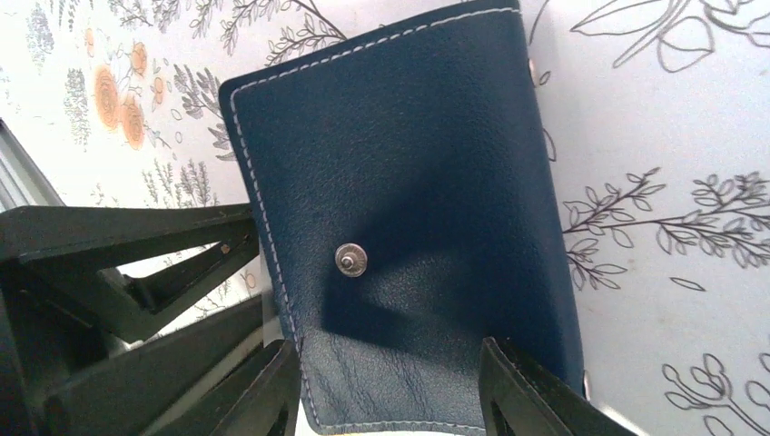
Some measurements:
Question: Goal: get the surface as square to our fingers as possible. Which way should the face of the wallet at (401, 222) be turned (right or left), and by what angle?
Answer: Turn it 15° right

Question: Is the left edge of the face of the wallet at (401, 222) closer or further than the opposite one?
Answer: Further

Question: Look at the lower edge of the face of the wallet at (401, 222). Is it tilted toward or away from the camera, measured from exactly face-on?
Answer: Away

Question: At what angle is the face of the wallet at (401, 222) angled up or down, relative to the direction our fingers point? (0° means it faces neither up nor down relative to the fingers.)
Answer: 12° up

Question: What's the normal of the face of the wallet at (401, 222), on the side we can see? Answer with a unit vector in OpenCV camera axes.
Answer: (-0.29, 0.22, -0.93)

